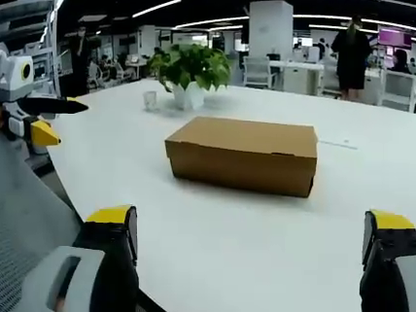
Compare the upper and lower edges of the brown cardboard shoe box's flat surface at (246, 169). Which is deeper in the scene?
Lower.
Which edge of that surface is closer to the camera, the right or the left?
Right.
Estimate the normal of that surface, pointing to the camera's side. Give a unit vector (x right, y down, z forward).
[-0.40, 0.50, -0.77]
